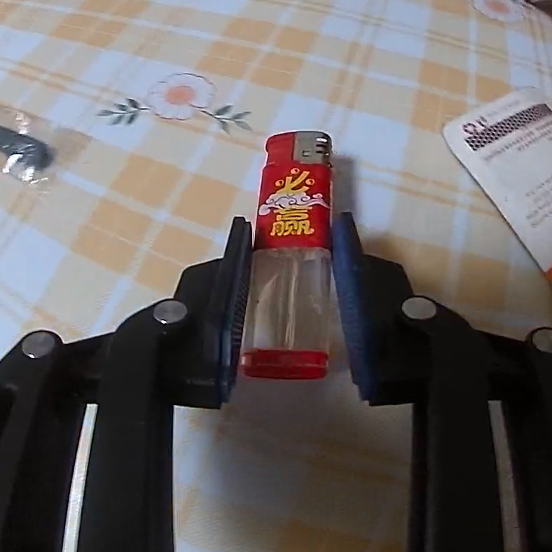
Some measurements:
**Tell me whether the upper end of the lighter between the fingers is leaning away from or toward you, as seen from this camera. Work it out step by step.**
Ends: upper (301, 130); lower (283, 379)
Axis, lower to upper (right, down, forward): (0.08, -0.97, 0.22)
Result: away

